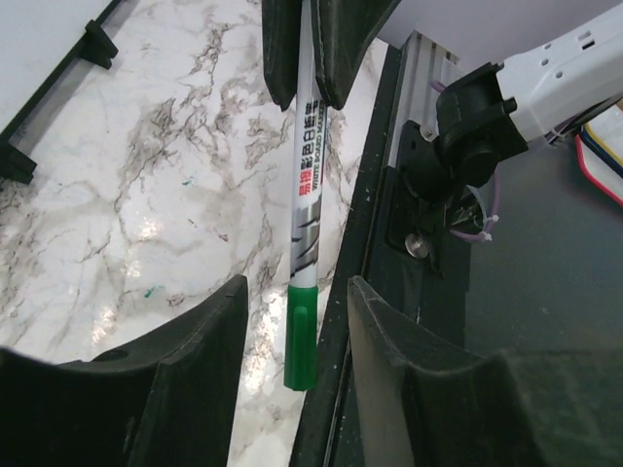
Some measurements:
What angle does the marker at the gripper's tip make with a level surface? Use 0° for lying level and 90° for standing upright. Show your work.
Ends: upper (311, 0); lower (301, 390)
Axis, lower to upper (right, down, forward): x=0.03, y=-0.98, z=-0.21
Up: x=0.40, y=-0.42, z=-0.82
Result: 36 deg
